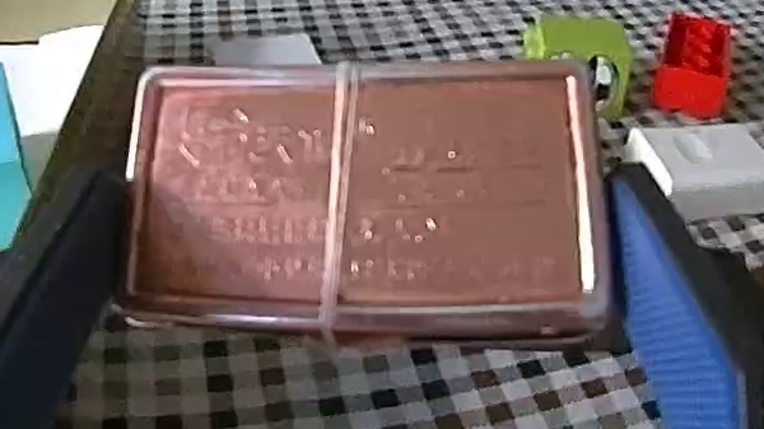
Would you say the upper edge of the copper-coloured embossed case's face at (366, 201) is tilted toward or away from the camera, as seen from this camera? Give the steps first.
Normal (right, down, forward): [-0.10, -0.26, -0.96]
Result: away
